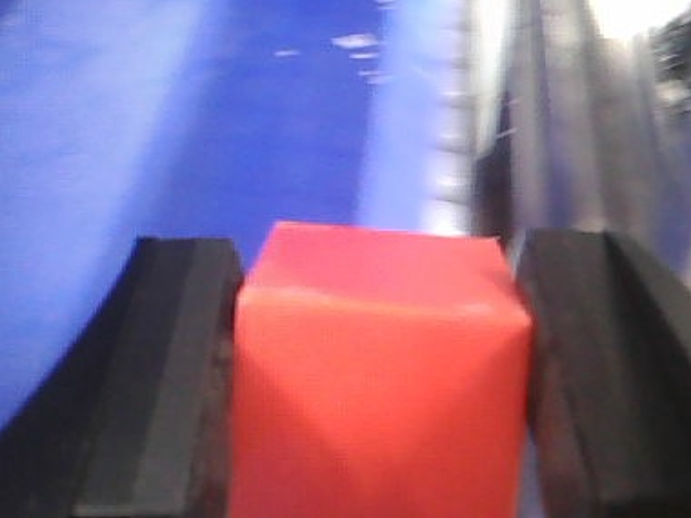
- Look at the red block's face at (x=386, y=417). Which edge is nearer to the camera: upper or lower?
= the upper edge
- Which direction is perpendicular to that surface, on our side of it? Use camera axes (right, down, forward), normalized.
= [-0.06, 0.40, -0.91]
